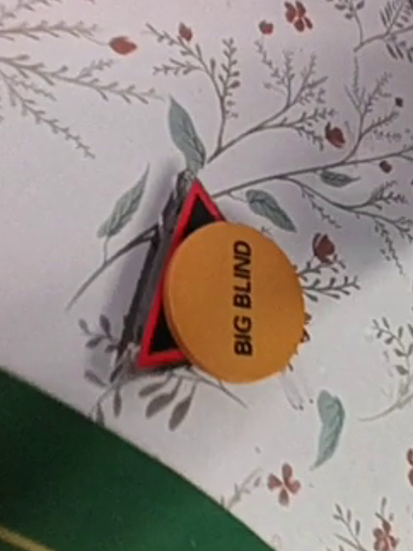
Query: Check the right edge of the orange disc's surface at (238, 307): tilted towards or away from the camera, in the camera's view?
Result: Away
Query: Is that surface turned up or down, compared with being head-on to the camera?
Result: Up
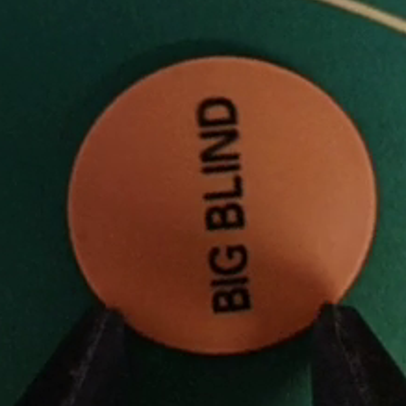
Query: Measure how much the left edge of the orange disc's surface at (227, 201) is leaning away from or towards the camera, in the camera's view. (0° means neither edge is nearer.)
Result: Towards by 5 degrees
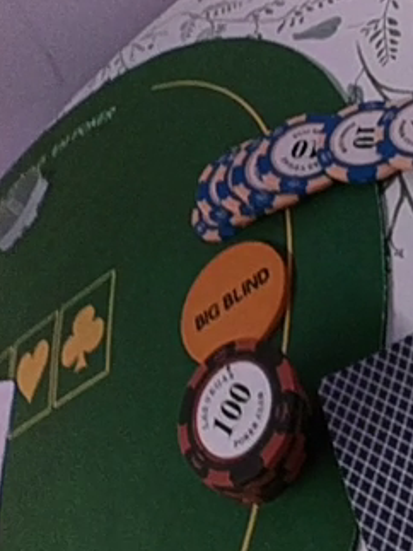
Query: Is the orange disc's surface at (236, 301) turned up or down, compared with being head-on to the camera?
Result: Up
